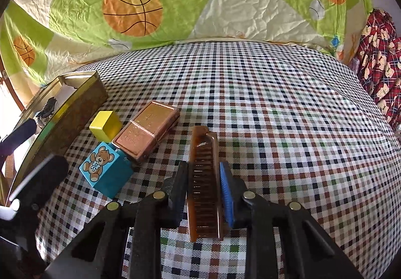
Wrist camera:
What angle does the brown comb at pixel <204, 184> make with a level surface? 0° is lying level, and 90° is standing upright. 5 degrees.
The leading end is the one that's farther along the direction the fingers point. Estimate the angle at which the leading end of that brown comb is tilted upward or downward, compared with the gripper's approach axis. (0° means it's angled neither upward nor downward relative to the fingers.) 39 degrees up.
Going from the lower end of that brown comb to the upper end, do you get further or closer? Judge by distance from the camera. Further.
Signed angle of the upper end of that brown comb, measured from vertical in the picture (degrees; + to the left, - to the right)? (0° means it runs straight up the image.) 2
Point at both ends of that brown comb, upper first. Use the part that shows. <202, 125> and <206, 241>
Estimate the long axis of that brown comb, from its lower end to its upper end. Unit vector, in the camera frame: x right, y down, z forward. x=-0.02, y=-0.86, z=0.51
